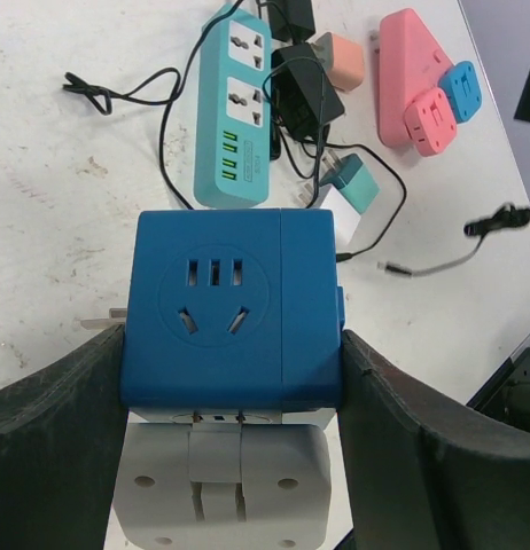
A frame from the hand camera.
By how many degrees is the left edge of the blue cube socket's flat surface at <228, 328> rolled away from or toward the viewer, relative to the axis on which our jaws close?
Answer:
2 degrees away
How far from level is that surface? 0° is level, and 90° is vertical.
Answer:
40 degrees
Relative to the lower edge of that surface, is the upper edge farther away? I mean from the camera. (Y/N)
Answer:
Y
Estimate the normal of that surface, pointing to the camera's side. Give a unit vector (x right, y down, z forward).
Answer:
x=-0.01, y=-0.42, z=-0.91
